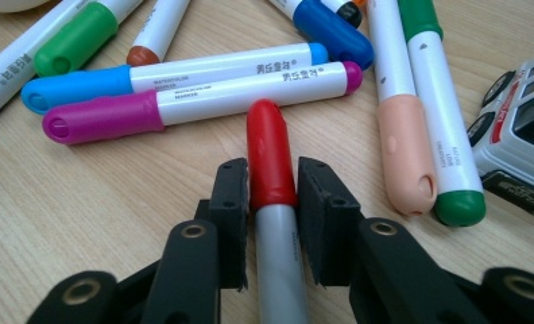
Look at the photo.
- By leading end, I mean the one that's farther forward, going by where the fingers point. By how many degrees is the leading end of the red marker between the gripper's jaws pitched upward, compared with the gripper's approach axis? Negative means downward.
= 44
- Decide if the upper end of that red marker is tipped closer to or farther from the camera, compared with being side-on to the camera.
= farther
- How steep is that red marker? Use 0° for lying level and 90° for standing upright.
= 0 degrees
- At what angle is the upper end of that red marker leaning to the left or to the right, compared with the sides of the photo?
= 6 degrees left
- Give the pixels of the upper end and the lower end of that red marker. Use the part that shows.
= (x=262, y=100) and (x=286, y=323)
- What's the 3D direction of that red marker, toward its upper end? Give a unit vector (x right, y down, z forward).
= x=-0.09, y=-0.88, z=0.46
